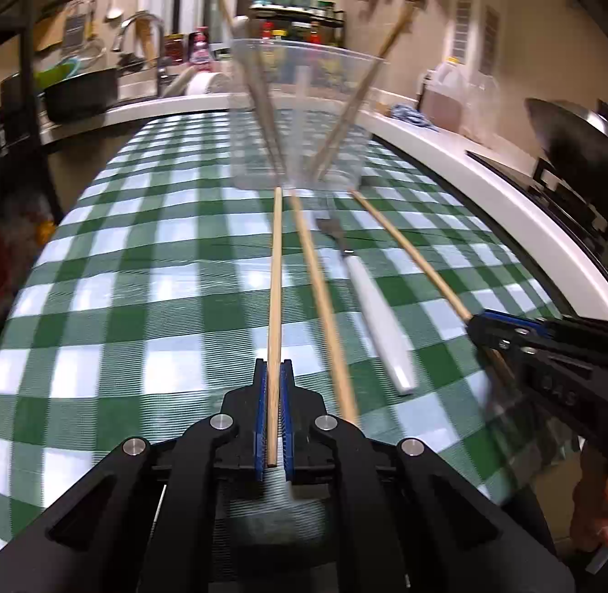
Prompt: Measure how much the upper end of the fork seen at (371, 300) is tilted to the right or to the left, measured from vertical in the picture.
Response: 26 degrees left.

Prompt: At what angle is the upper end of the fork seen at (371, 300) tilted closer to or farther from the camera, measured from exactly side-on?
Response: 45 degrees farther.

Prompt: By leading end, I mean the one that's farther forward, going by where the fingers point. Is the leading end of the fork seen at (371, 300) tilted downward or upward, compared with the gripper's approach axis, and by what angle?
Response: 29 degrees up.

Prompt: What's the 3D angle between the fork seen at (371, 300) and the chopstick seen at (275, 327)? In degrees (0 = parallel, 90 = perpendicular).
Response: 8 degrees.

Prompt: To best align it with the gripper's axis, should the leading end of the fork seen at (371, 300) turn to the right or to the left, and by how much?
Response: Turn it 7 degrees right.

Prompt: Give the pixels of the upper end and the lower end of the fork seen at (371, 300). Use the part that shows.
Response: (324, 210) and (410, 392)

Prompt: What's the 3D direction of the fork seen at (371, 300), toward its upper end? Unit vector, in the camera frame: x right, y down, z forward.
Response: [-0.18, -0.69, 0.70]

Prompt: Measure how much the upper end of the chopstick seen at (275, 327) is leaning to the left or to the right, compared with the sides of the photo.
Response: 1 degree right.

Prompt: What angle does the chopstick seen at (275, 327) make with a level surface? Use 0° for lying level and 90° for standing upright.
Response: 2 degrees.

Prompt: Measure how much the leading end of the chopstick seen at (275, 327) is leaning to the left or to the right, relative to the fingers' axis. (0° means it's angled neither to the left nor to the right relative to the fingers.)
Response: 2 degrees right.

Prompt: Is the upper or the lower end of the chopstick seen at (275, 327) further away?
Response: Upper.

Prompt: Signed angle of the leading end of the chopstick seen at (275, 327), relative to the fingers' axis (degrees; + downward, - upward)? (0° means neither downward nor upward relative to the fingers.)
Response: -29

